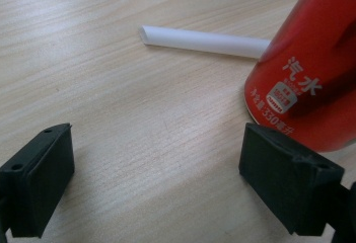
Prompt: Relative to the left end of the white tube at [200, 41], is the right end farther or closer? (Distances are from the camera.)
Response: Farther

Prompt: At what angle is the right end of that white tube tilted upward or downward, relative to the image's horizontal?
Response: Down by 8 degrees

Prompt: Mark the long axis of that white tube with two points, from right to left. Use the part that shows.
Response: [266, 50] and [140, 33]

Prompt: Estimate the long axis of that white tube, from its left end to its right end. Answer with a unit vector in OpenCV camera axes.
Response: (0.98, 0.15, 0.10)

